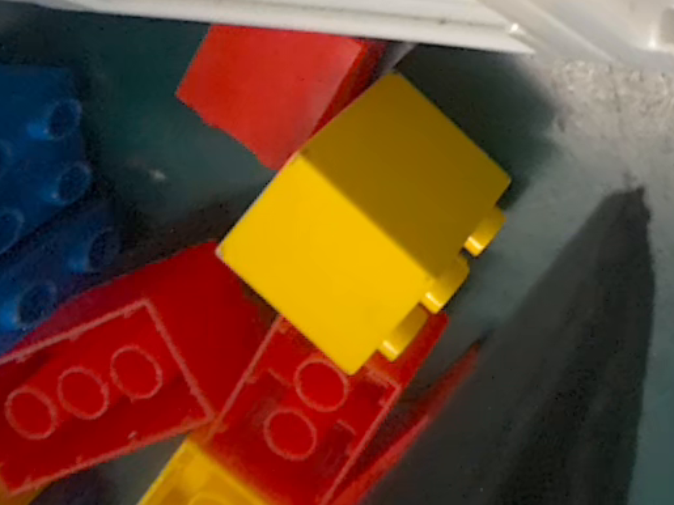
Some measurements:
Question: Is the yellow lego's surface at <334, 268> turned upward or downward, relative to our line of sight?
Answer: down

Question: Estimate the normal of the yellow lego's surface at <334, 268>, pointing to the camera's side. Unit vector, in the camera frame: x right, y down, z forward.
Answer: x=-0.51, y=0.54, z=-0.67

